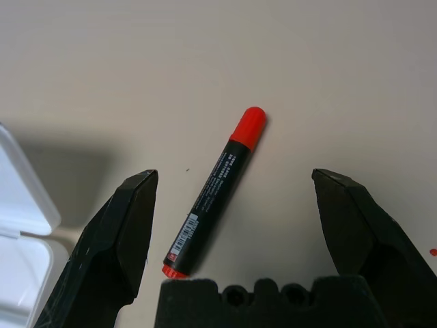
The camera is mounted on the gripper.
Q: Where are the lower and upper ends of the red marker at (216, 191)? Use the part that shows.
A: (171, 278) and (259, 108)
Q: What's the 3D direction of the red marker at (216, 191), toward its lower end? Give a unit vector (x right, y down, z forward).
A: [-0.45, 0.85, -0.27]
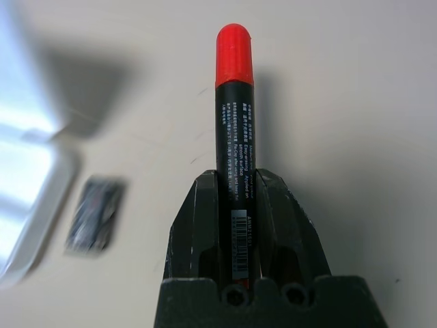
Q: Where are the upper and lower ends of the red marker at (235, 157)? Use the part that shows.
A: (231, 24) and (238, 287)
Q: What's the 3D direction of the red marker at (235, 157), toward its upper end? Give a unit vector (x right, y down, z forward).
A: [-0.01, -0.98, 0.19]
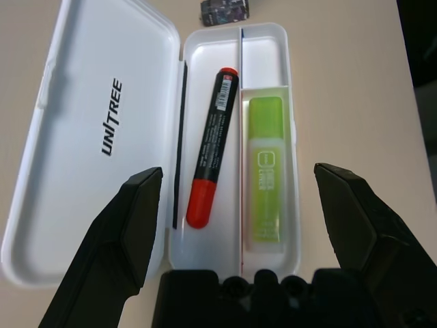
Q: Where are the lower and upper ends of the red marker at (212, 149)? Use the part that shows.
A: (194, 228) and (230, 68)
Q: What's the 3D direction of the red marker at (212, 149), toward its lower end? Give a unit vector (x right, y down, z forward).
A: [-0.21, 0.94, -0.27]
